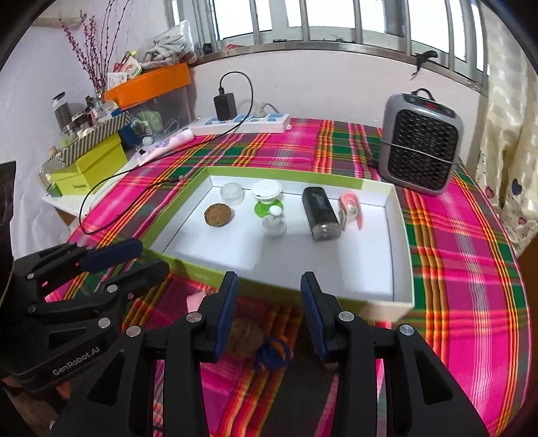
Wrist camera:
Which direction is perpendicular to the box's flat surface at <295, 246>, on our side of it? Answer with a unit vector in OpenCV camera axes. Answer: (-0.10, -0.71, -0.70)
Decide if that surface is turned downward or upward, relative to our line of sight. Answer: Up.
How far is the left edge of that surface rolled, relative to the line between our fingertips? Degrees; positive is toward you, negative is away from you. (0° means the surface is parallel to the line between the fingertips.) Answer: -6
